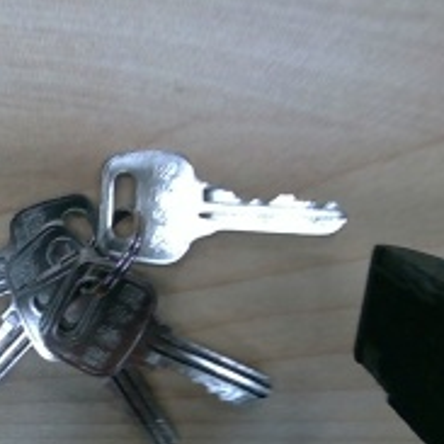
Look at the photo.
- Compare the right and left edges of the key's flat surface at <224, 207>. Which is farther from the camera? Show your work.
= Normal (right, down, forward): (0.21, 0.06, -0.98)
Result: The right edge.
